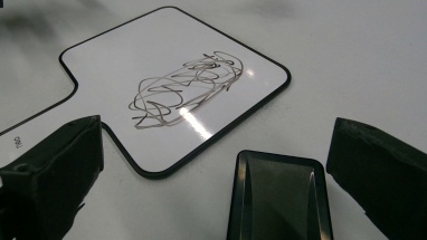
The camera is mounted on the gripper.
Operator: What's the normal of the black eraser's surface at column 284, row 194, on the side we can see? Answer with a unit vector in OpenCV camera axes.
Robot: x=0.00, y=-0.57, z=-0.82
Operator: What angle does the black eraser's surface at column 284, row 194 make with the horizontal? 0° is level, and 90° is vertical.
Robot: 4°
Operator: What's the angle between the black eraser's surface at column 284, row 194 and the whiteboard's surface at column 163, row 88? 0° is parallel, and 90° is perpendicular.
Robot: 4°
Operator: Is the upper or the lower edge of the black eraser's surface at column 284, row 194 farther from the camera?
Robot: upper
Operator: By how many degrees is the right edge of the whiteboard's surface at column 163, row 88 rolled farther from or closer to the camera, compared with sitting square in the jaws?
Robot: 6° closer
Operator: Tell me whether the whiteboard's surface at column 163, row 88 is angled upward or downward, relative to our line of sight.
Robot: up
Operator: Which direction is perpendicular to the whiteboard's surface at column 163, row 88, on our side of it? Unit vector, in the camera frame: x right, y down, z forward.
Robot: x=-0.02, y=-0.62, z=-0.79
